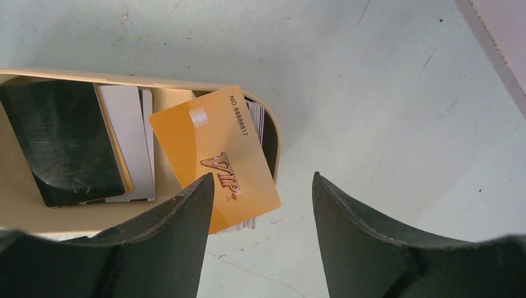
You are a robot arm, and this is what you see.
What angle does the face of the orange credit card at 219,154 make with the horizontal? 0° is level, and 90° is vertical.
4°
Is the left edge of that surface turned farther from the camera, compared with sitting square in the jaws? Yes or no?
No
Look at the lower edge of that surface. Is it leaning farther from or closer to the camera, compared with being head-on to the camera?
Farther
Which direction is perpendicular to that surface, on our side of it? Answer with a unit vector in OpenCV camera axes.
[0.19, 0.26, -0.95]
